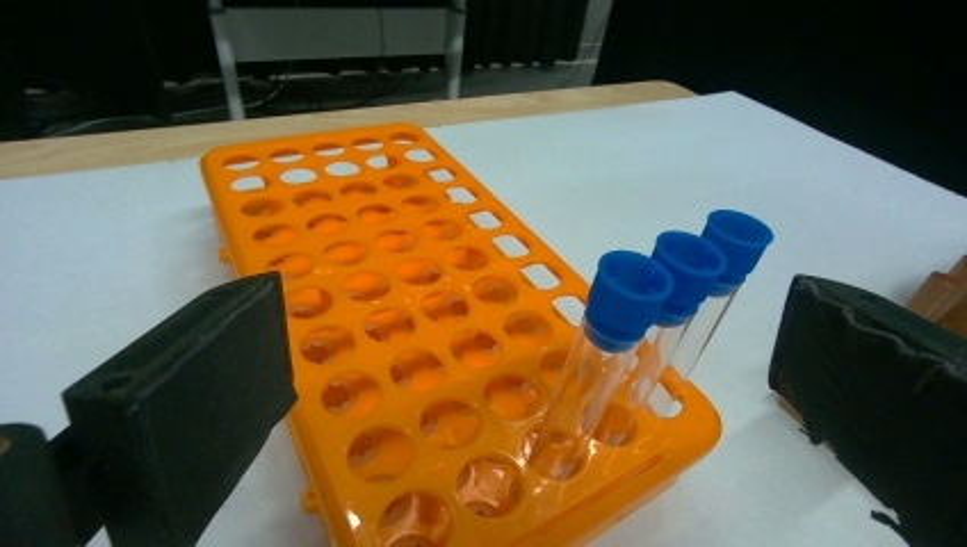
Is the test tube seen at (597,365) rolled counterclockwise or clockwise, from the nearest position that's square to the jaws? clockwise
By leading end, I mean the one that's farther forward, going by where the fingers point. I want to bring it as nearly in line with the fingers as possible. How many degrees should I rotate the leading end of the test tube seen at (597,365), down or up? turn it up by 67°
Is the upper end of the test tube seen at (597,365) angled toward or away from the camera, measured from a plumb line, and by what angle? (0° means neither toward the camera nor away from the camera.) 0°
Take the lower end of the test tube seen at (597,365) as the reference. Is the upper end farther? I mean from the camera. no
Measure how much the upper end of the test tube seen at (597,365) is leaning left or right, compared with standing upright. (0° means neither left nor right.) right by 1°
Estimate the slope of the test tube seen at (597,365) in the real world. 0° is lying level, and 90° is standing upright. 89°
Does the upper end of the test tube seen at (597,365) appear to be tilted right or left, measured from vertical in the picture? right
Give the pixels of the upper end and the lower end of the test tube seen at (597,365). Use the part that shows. (645,256) and (547,477)
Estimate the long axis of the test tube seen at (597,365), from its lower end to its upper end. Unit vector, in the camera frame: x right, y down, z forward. x=0.13, y=-0.75, z=-0.64
